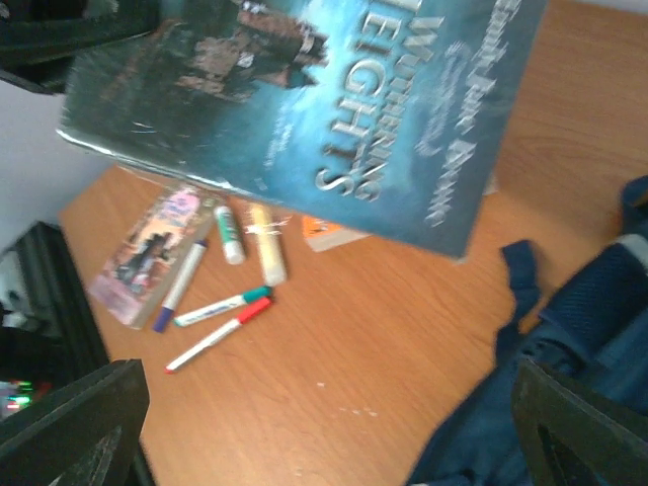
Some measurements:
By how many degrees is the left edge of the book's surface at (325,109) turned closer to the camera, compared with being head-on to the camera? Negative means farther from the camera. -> -1
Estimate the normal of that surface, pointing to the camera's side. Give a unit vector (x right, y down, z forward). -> [-0.02, 0.10, -0.99]
